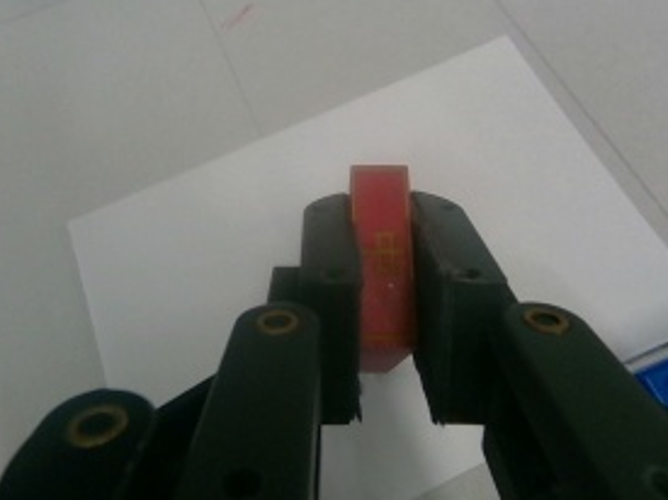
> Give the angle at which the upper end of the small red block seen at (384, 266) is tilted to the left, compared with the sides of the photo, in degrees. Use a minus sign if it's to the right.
6
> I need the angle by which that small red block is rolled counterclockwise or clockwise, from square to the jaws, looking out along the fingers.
4° counterclockwise
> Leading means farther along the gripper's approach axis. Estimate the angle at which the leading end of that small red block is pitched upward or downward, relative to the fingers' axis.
46° upward
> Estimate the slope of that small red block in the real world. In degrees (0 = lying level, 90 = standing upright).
2°
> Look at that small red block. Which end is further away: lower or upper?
the upper end
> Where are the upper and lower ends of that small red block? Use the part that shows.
(374, 165) and (395, 372)
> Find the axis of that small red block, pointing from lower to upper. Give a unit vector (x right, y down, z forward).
(-0.05, -0.93, 0.37)
